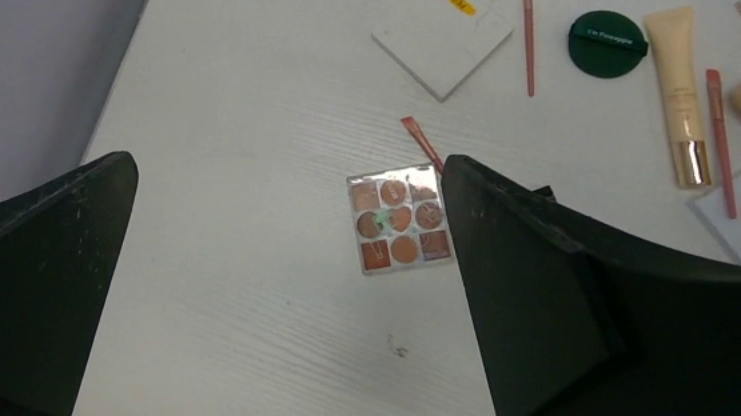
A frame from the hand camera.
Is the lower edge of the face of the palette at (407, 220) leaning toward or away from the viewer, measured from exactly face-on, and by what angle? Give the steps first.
Normal (right, down, forward): x=-0.08, y=-0.07, z=-0.99
Result: toward by 2 deg
